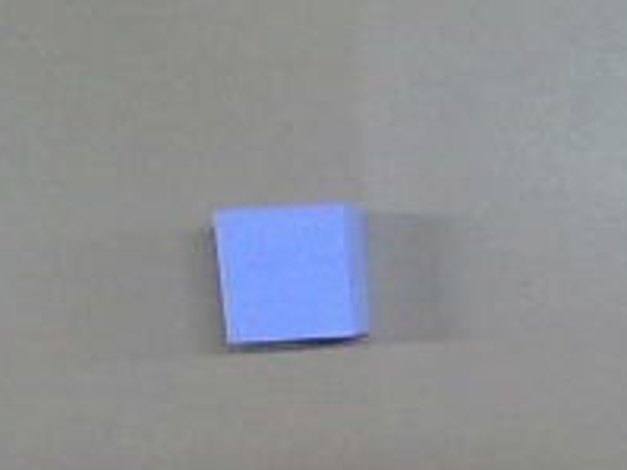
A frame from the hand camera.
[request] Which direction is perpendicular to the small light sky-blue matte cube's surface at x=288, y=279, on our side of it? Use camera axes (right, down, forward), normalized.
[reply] [-0.19, 0.08, -0.98]
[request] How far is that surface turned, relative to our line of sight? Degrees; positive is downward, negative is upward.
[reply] 7
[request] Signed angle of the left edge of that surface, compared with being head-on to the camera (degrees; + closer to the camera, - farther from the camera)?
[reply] -12
